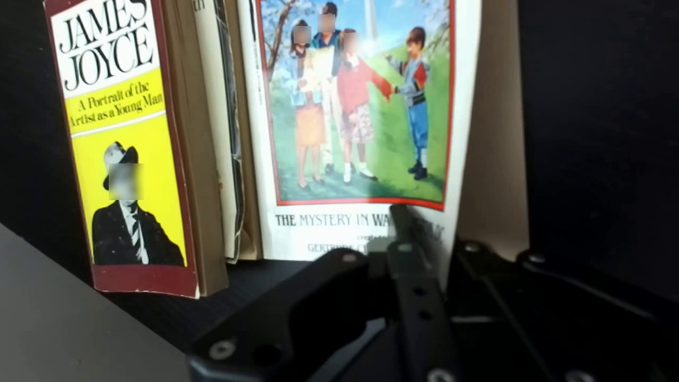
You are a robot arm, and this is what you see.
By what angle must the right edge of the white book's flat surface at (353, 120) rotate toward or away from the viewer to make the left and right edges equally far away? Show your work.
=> Normal (right, down, forward): x=-0.40, y=0.13, z=-0.91
Result: Turn it 21° away from the viewer.
